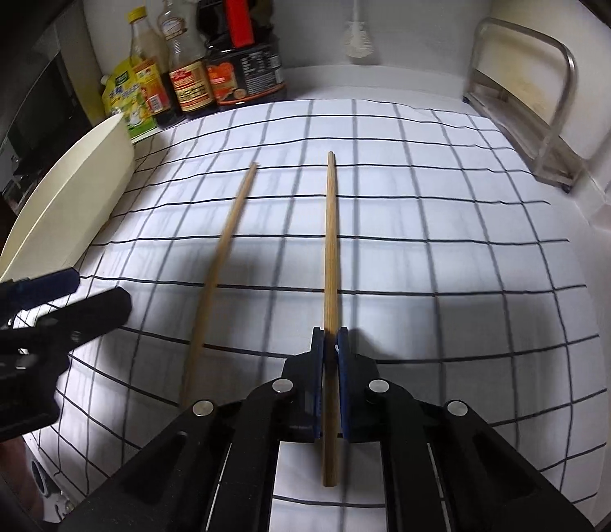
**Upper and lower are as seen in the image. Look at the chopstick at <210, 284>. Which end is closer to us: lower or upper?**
The lower end.

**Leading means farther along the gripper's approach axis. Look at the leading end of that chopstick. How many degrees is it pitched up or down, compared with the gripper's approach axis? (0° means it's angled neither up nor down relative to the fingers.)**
48 degrees up.

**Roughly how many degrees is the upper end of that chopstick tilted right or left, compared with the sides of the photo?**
16 degrees right.

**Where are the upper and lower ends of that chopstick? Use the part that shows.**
<256, 163> and <184, 410>

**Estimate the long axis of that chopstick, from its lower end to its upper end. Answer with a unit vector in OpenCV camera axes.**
[0.13, -0.86, 0.50]

